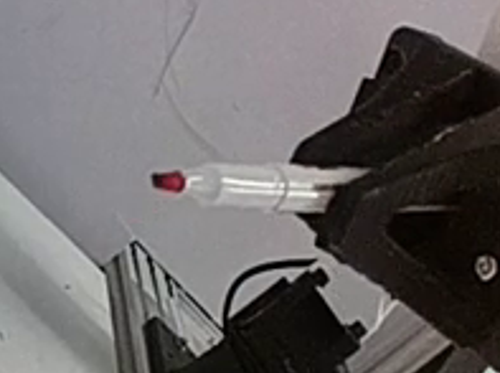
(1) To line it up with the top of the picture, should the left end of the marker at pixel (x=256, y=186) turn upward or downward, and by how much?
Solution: Turn it 2° down.
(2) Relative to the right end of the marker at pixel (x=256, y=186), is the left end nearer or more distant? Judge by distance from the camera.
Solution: Nearer.
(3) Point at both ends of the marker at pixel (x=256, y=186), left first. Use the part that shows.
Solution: (x=150, y=182) and (x=361, y=189)
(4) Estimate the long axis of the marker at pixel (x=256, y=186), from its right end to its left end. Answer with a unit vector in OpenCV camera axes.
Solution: (-0.69, -0.03, -0.73)
